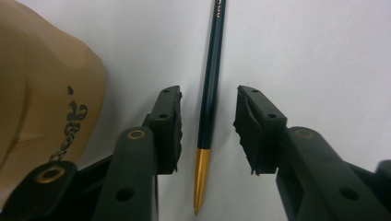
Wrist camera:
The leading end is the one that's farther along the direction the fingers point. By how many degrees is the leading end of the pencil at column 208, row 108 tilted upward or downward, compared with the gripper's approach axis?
Up by 74 degrees.
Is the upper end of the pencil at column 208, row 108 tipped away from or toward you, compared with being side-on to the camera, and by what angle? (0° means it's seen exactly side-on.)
Toward by 1 degree.
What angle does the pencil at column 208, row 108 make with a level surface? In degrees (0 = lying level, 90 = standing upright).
1 degree.
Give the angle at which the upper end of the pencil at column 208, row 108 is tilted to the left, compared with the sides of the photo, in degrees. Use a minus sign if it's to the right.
-7
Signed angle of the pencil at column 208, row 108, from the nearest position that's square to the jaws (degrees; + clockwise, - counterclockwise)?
7
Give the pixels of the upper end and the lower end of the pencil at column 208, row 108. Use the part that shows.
column 220, row 0 and column 196, row 214
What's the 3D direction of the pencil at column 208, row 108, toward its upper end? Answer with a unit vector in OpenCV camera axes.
[0.11, -0.99, -0.03]
